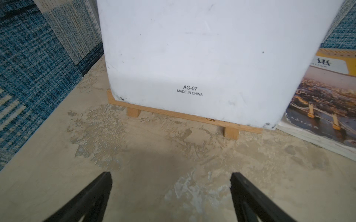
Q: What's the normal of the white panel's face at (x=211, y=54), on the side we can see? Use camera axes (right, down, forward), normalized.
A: [-0.18, 0.46, -0.87]
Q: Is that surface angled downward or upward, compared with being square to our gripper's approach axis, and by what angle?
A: 0 degrees.
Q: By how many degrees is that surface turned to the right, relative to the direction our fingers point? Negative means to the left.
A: -13
